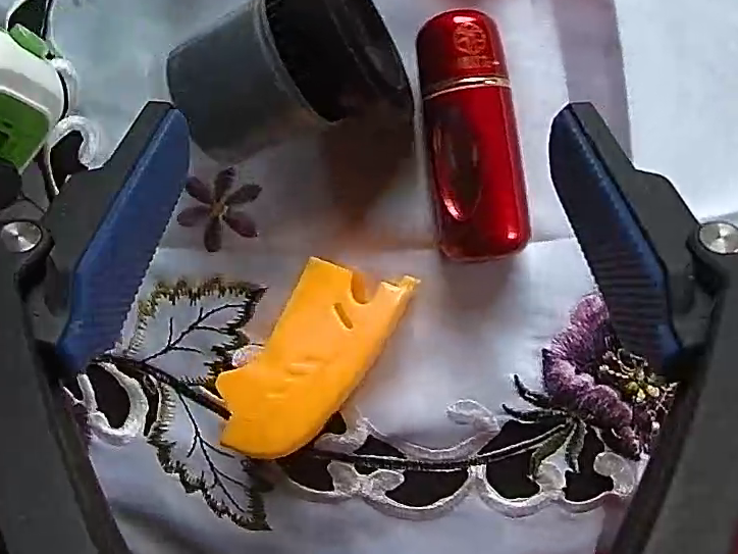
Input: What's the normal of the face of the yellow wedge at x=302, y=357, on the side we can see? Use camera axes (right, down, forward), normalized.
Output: x=-0.18, y=-0.11, z=-0.98
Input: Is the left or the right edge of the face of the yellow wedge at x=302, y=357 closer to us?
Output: right
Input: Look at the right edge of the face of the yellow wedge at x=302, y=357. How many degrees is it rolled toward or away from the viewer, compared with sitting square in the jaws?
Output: toward by 11°
